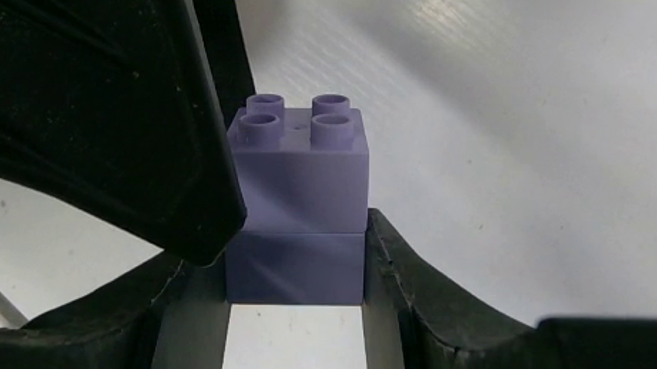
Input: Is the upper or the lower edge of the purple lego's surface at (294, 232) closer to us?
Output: upper
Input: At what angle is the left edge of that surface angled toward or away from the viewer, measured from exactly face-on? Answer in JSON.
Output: {"direction": "away", "degrees": 6}
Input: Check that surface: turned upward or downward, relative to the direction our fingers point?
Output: up
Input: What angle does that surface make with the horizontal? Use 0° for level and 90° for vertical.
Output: 19°
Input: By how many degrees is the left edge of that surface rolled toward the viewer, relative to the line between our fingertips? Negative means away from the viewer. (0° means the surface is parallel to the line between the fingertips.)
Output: -3
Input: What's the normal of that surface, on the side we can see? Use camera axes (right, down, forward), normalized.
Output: [-0.04, 0.37, -0.93]
